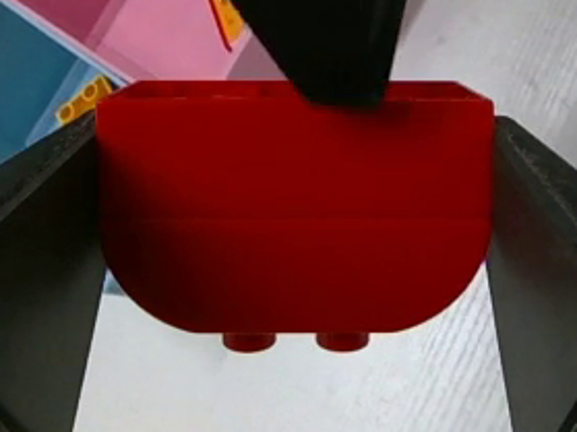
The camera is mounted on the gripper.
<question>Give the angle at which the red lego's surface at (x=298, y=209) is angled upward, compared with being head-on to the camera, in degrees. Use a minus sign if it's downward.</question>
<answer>-16</answer>
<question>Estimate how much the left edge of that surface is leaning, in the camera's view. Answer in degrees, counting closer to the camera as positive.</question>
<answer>-2</answer>
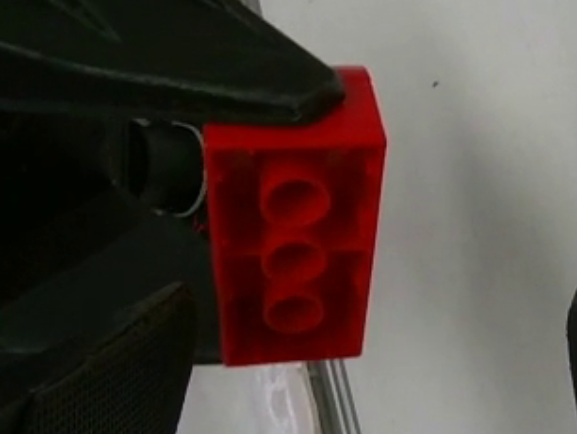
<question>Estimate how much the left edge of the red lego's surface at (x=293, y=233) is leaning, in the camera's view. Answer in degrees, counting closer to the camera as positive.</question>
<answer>4</answer>
